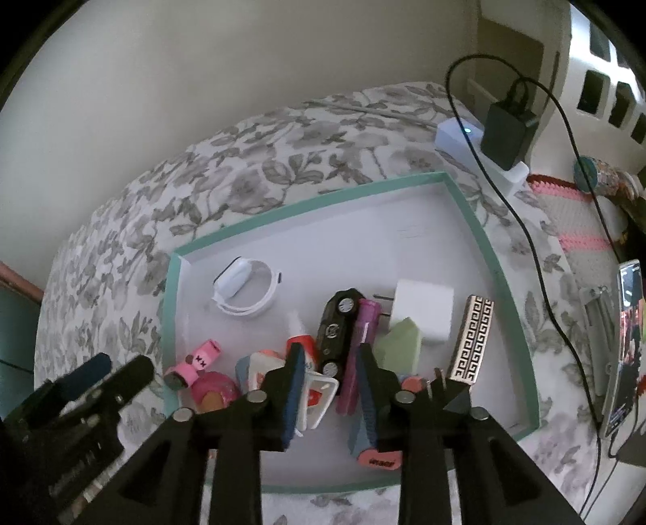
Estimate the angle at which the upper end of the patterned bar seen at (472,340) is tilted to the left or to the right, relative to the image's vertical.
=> Right by 12 degrees.
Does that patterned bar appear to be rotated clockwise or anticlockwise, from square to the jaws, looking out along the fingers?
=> Clockwise.
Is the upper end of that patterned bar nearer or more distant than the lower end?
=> More distant.
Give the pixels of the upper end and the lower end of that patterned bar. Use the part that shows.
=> (479,296) and (461,384)
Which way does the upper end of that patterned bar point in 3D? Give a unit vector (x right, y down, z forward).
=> x=0.35, y=-0.87, z=0.35
